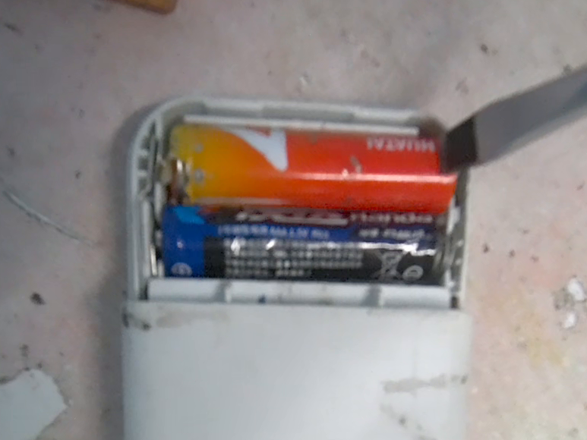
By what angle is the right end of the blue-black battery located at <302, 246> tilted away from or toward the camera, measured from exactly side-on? Away by 9 degrees.
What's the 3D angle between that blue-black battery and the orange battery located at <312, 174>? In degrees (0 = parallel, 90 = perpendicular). 1 degree.
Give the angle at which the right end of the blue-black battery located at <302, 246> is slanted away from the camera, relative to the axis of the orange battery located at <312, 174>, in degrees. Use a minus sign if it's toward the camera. 1
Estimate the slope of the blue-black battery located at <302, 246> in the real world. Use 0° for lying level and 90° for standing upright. 3 degrees.
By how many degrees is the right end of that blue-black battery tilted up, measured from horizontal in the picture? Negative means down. -1
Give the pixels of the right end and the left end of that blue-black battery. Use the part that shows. <446, 249> and <158, 243>
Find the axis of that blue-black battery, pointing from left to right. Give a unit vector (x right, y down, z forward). x=0.99, y=0.03, z=0.12
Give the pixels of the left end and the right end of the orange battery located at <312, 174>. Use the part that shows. <170, 170> and <457, 177>
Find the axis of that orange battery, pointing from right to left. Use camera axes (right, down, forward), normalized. x=-0.99, y=-0.02, z=-0.10
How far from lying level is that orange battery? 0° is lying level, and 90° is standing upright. 2 degrees.
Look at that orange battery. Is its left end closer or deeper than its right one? Closer.
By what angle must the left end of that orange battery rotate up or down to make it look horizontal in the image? Turn it down by 1 degree.
